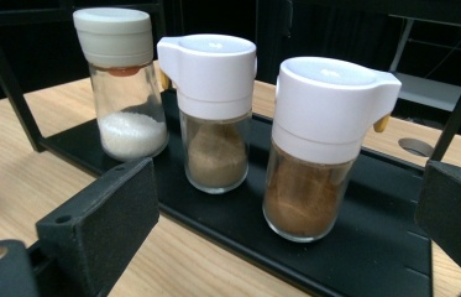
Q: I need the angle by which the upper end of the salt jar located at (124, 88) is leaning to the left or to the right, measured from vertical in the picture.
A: left by 9°
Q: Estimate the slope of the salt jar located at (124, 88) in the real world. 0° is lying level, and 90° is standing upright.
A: 87°
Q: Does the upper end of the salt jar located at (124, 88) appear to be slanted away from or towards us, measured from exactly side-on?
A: towards
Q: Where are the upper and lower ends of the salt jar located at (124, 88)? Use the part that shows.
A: (112, 7) and (135, 159)
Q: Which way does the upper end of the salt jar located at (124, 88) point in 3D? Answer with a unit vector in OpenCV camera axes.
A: x=0.06, y=-0.83, z=-0.56
